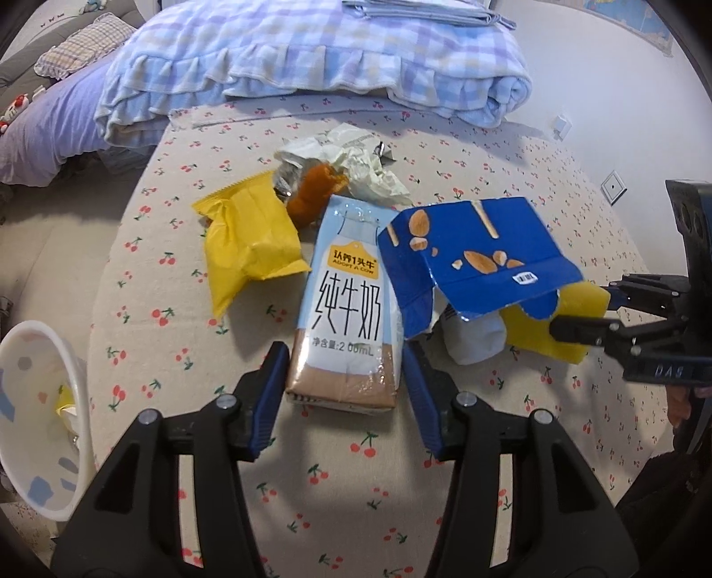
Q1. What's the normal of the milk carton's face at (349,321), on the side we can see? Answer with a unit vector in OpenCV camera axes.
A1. x=0.27, y=-0.48, z=-0.83

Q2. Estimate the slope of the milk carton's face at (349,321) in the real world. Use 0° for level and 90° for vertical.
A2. 6 degrees.

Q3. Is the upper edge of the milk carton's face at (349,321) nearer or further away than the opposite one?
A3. Further away.

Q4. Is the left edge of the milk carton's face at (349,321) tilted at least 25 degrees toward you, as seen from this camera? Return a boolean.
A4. False

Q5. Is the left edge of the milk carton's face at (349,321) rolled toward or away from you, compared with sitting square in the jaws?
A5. Toward me.

